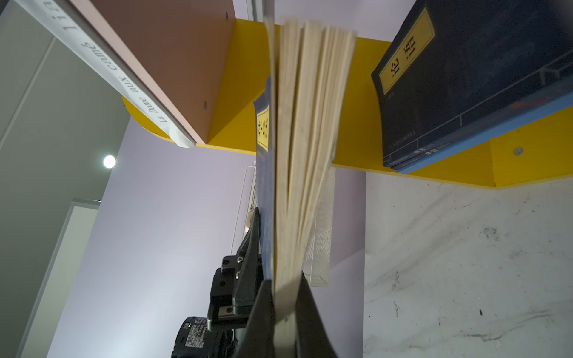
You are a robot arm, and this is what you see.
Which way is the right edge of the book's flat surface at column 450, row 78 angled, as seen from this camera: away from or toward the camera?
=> toward
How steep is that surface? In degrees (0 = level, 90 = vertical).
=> 10 deg
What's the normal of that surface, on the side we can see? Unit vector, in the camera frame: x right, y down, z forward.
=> [-1.00, 0.03, -0.03]
